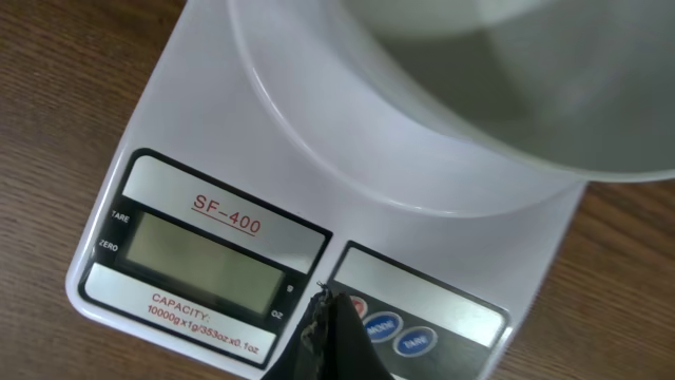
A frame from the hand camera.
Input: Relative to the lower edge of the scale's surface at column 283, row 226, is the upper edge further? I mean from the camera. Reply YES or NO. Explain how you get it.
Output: Normal (right, down, forward): x=0.08, y=0.14, z=-0.99
Result: NO
